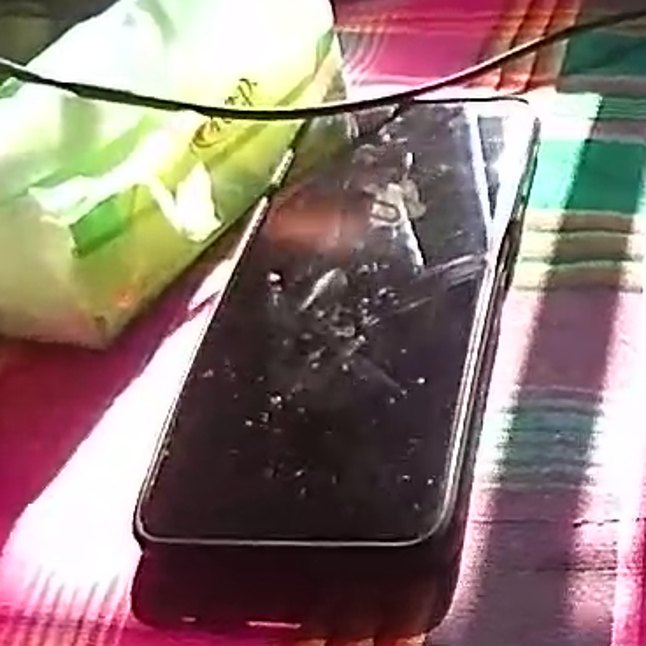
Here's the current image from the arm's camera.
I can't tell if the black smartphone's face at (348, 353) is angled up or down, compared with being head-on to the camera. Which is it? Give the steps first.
Normal (right, down, forward): x=-0.24, y=-0.74, z=-0.63
Result: up
